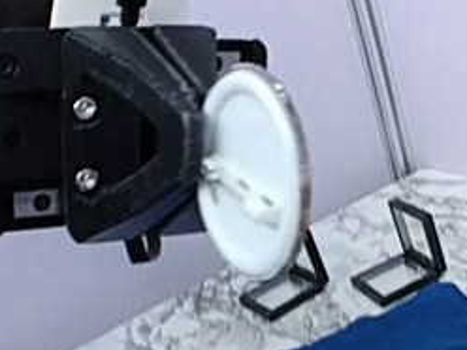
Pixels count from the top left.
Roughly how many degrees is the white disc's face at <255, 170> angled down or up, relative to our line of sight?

7° down.

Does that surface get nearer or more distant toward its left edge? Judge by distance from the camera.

More distant.

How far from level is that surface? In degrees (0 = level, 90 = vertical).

71°.

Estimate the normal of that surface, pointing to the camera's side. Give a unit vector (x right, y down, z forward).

(-0.85, 0.07, -0.52)

